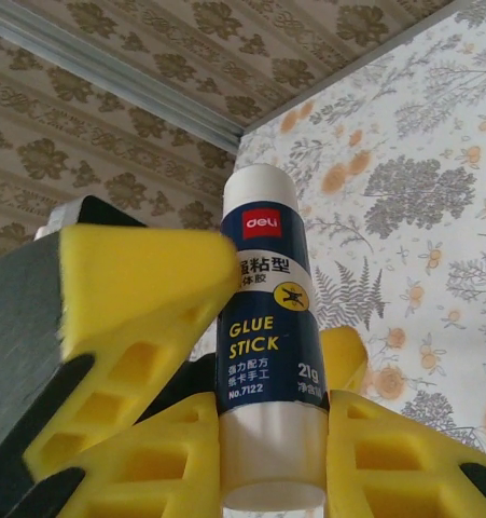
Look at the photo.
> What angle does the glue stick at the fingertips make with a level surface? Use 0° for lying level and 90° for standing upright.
6 degrees
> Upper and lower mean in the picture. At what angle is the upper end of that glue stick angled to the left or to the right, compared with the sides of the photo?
to the left by 2 degrees
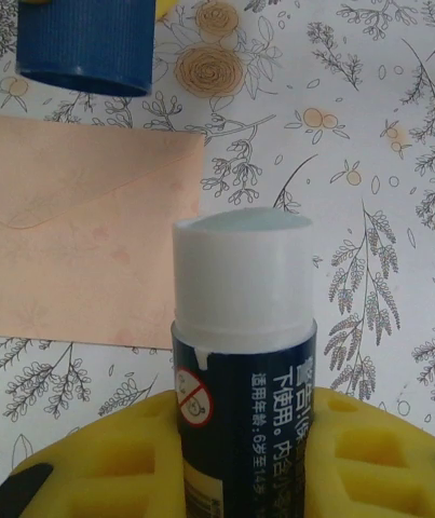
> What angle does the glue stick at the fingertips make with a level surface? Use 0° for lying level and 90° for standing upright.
28 degrees
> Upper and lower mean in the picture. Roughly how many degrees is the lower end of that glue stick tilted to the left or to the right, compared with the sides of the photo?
to the left by 2 degrees
